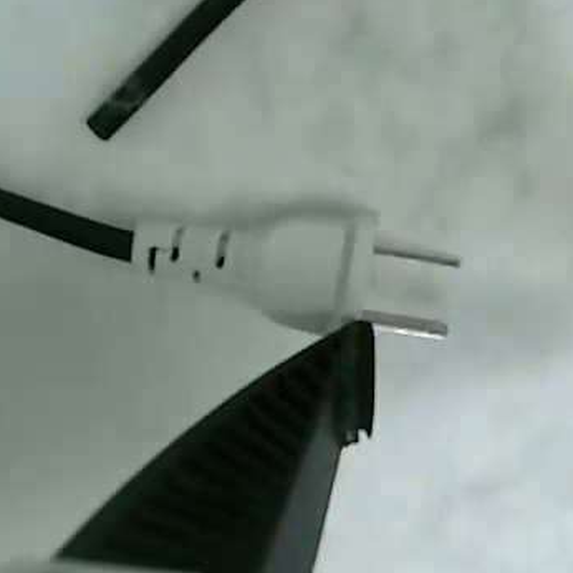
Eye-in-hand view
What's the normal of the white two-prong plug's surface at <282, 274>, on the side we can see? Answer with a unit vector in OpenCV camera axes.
[-0.15, 0.21, -0.97]
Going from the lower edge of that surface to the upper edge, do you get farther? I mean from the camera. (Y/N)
N
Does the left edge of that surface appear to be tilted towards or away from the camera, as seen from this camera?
Away from the camera
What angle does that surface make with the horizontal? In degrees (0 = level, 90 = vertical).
1 degree
